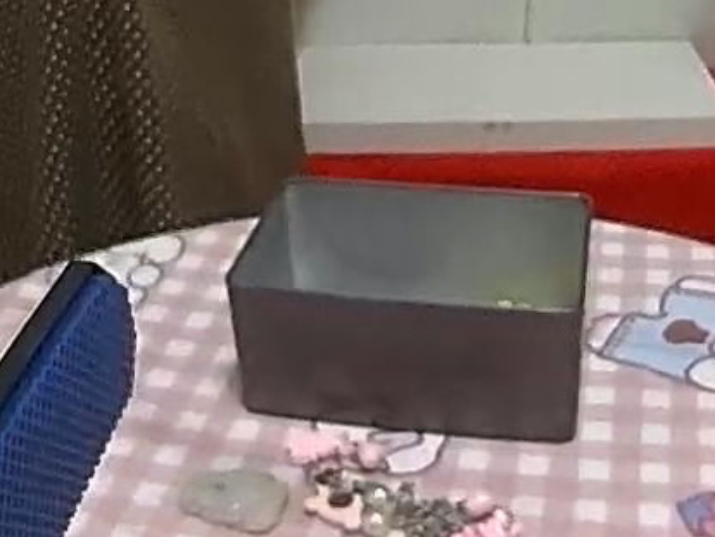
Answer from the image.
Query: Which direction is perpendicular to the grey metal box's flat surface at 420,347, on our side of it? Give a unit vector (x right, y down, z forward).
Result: (-0.22, 0.53, -0.82)
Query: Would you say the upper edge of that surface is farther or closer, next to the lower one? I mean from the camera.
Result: closer
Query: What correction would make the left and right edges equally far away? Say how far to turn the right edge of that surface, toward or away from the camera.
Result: turn it away from the camera by 12°
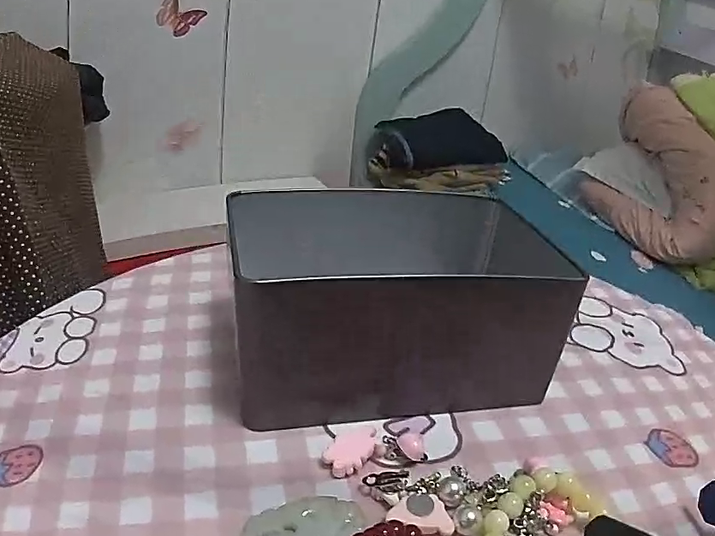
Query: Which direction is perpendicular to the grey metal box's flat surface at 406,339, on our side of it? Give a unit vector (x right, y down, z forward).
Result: (0.24, 0.46, -0.86)
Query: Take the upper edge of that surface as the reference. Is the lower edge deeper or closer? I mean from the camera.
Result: deeper
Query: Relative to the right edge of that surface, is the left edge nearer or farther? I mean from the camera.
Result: nearer
